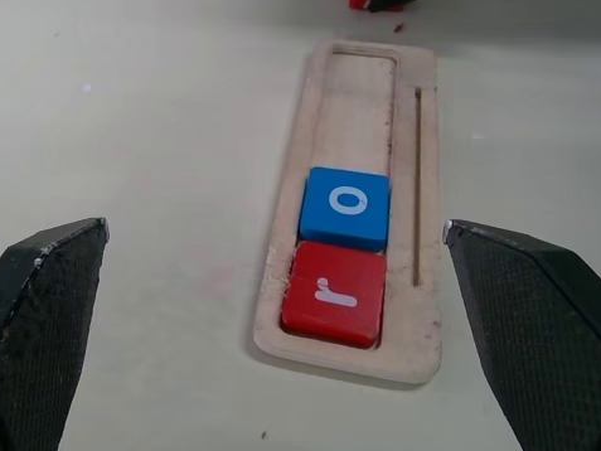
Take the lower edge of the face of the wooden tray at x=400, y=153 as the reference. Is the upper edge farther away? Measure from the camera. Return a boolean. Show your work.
Normal (right, down, forward): [0.03, -0.59, -0.81]
Result: True
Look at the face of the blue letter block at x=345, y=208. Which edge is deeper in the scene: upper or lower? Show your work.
Normal (right, down, forward): [0.06, -0.56, -0.83]
Result: The upper edge.
